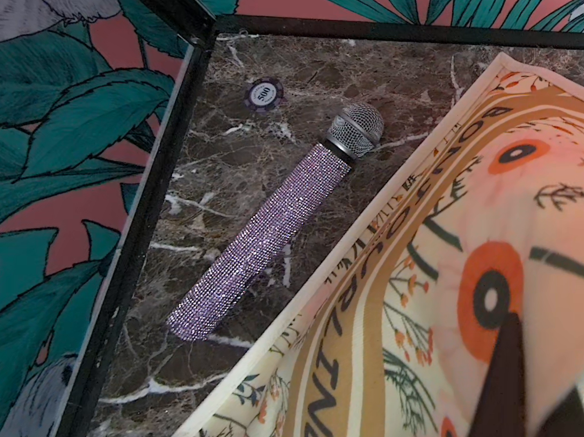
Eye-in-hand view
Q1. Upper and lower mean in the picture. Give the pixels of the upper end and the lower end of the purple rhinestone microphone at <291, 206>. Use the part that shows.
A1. <374, 108> and <180, 337>

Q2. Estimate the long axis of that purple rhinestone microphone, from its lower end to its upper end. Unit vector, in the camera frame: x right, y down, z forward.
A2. [0.60, -0.78, -0.16]

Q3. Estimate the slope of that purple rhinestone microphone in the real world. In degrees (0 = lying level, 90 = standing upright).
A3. 3 deg

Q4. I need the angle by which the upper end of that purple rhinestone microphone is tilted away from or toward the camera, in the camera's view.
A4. 9 deg toward the camera

